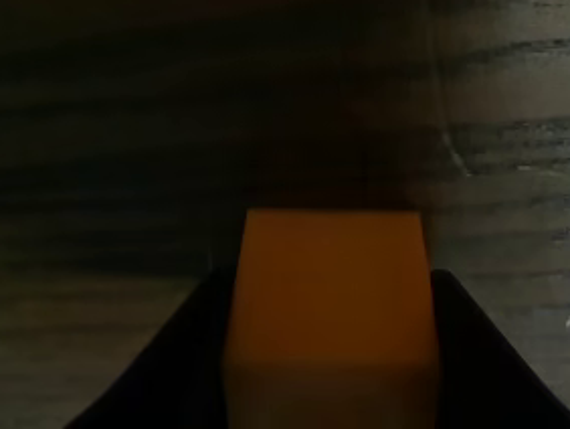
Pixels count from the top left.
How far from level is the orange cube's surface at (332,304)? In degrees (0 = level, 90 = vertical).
82°
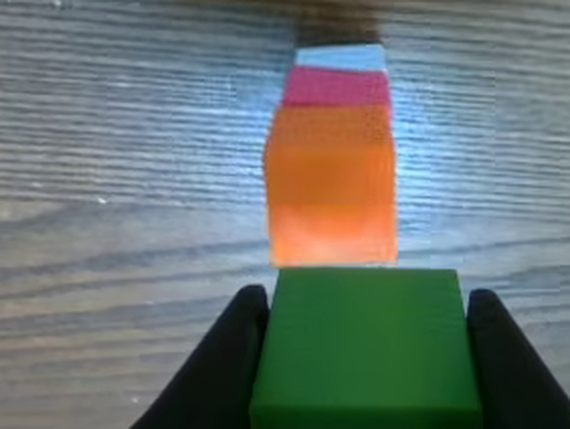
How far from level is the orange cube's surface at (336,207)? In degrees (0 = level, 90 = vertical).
5°
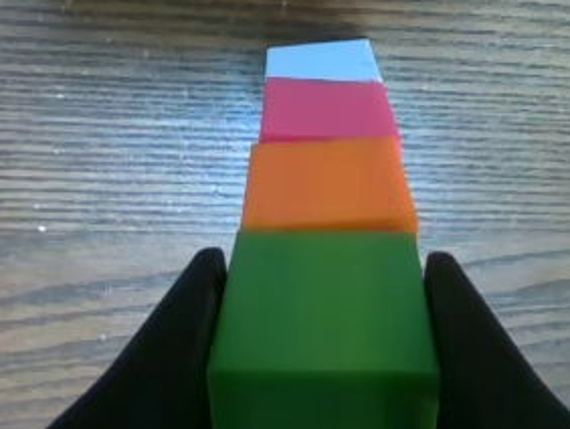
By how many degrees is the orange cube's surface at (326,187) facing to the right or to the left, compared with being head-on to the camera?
1° left
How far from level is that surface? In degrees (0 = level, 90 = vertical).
83°
